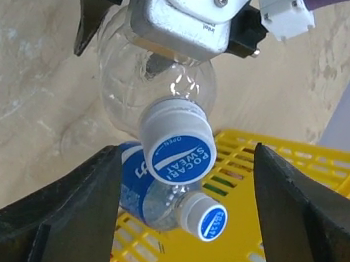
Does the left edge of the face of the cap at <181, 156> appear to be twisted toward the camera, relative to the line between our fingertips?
yes
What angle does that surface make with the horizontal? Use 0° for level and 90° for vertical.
27°
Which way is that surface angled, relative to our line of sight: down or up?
down
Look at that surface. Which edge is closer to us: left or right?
the left edge
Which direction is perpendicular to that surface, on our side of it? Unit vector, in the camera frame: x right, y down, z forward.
x=0.19, y=0.47, z=-0.86
